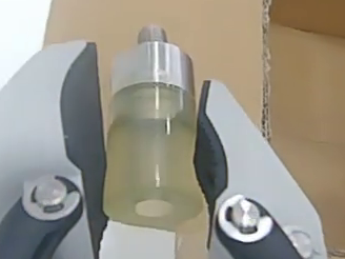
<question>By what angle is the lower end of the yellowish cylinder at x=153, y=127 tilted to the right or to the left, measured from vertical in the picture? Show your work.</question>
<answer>Ends: lower x=151, y=230; upper x=155, y=26
Result: 1 deg left</answer>
